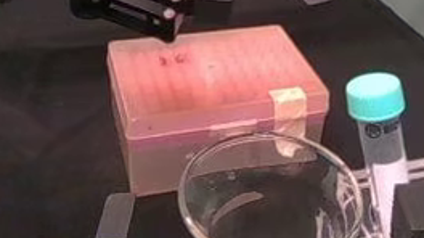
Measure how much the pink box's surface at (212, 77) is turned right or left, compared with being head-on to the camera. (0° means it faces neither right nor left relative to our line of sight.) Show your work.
Normal (right, down, forward): x=0.05, y=-0.76, z=-0.65
Result: 5 deg right
